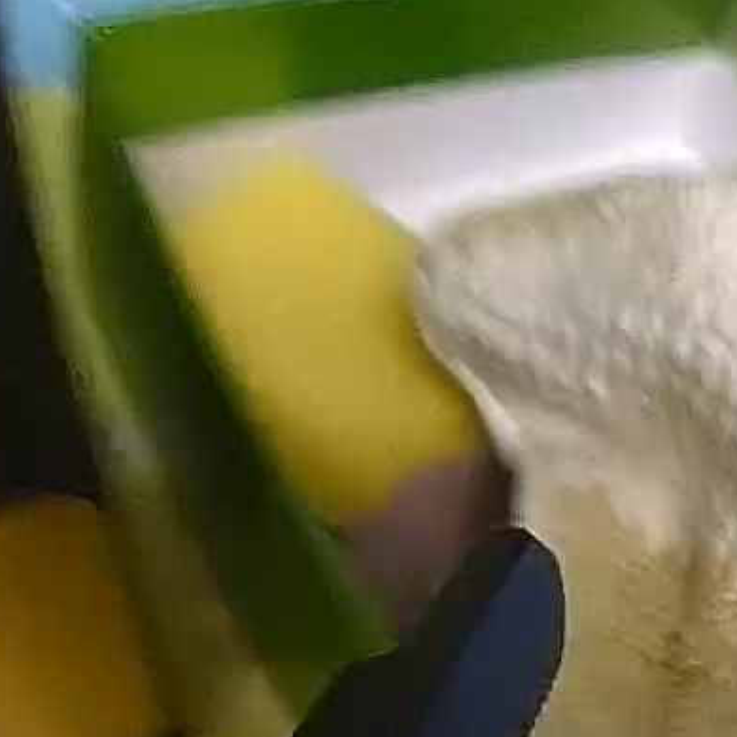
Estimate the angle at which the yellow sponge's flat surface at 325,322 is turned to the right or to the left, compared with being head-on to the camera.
6° right.

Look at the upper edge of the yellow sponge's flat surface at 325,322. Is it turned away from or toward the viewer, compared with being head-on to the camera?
Away.

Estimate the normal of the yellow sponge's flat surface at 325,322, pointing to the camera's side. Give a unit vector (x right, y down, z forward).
(0.10, -0.63, -0.77)

